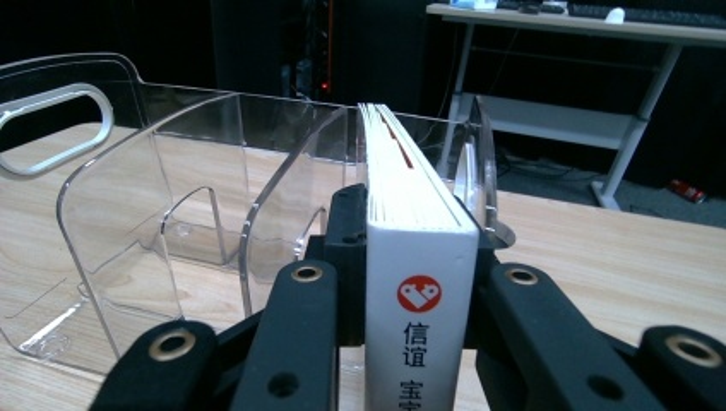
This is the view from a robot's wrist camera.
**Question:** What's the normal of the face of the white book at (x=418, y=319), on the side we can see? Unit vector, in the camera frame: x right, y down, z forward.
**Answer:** x=0.00, y=0.30, z=-0.95

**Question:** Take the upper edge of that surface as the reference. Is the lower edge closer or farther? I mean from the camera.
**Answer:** farther

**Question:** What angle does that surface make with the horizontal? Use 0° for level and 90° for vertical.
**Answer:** 76 degrees

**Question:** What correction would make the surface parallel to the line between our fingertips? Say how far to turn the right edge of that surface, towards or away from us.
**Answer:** 0 degrees

